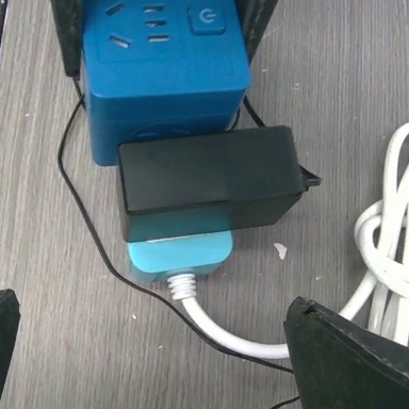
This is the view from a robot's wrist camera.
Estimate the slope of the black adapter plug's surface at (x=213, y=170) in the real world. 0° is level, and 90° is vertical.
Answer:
6°
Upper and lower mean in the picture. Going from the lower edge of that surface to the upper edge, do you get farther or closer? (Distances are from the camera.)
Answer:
farther
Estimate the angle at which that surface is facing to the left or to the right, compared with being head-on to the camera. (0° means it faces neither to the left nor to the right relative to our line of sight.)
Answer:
11° right
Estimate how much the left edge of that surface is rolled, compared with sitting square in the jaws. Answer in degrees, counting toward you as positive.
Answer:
4
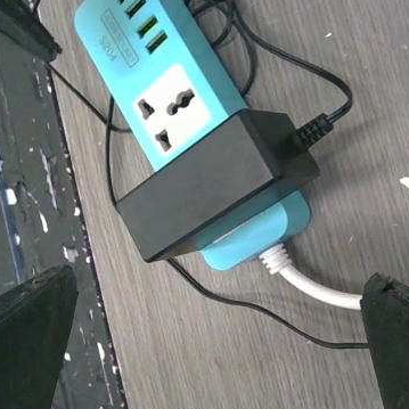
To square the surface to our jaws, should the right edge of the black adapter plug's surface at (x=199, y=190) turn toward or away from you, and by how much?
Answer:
turn it 26° away from me
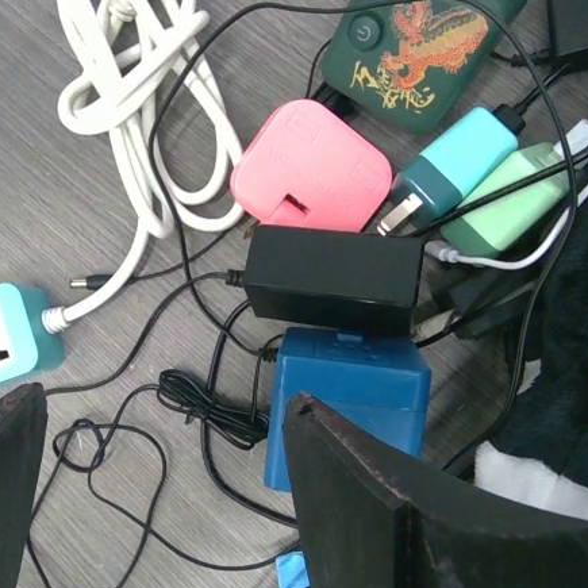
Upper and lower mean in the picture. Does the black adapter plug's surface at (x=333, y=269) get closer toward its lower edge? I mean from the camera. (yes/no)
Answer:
yes
